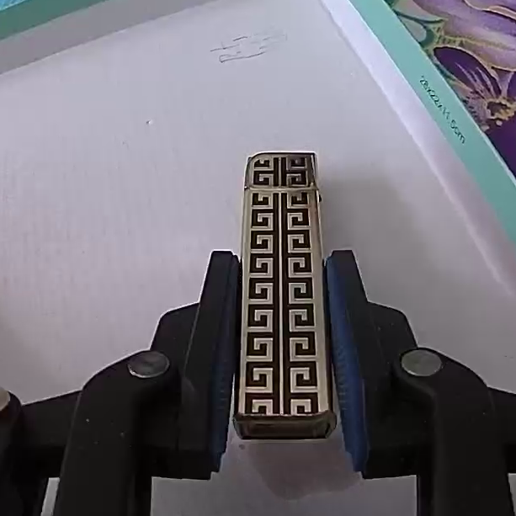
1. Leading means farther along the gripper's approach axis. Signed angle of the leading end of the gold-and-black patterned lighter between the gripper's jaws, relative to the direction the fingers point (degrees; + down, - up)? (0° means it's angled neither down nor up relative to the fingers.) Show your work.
Ends: upper <276, 153>; lower <285, 438>
Axis, lower to upper (right, down, forward): (0.01, -0.79, 0.62)
Fingers: (0.03, -0.48, 0.88)
Result: -23
